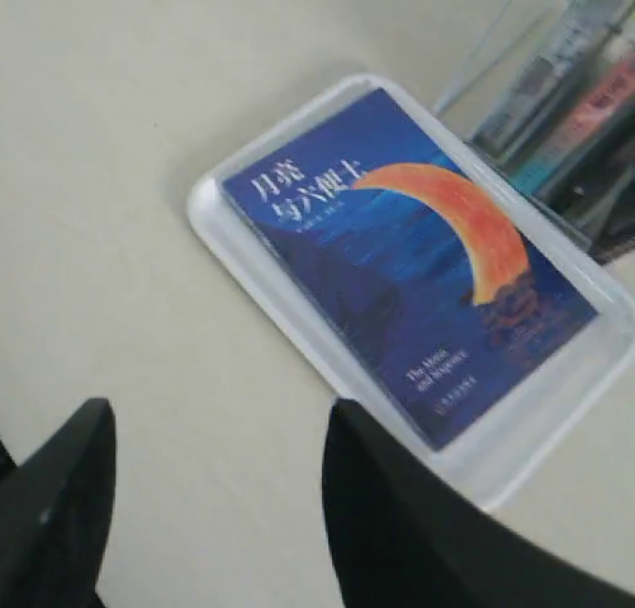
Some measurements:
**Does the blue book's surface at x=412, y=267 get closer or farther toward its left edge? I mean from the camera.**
closer

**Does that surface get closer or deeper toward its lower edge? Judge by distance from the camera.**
closer

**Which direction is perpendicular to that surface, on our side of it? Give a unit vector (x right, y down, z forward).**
x=0.19, y=-0.36, z=-0.91

